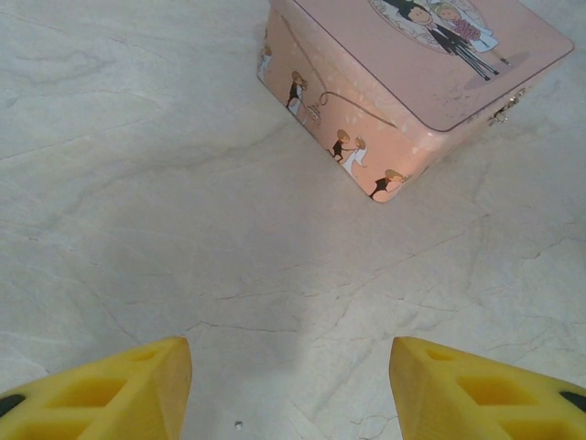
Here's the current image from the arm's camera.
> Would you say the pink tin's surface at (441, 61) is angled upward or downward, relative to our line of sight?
up
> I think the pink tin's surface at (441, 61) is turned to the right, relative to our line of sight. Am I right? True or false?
true
